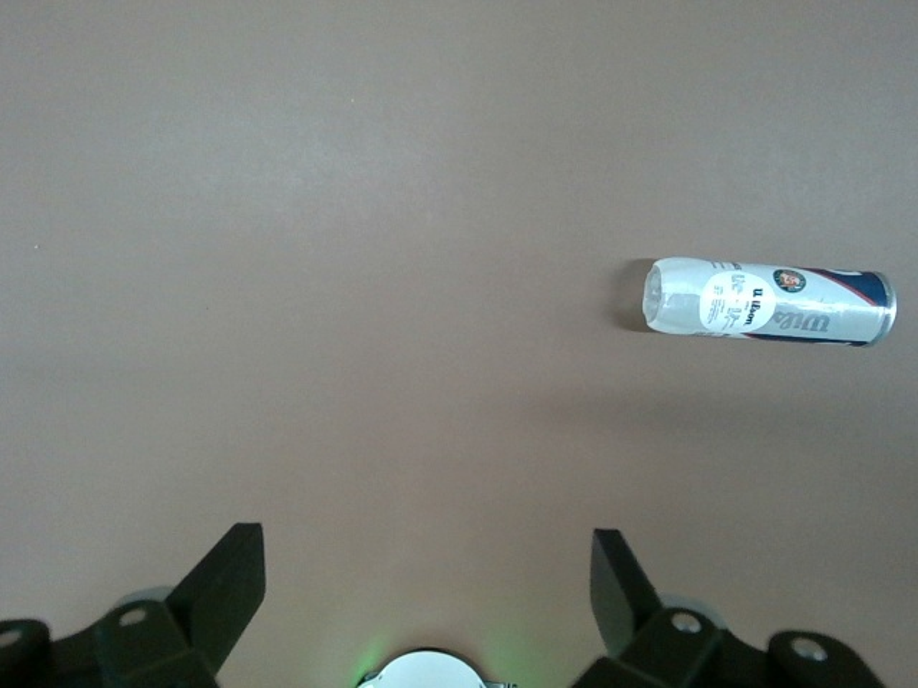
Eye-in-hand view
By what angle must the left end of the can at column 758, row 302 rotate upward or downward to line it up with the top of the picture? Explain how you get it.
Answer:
Ends: left column 644, row 291; right column 895, row 314
Result: Turn it down by 5 degrees
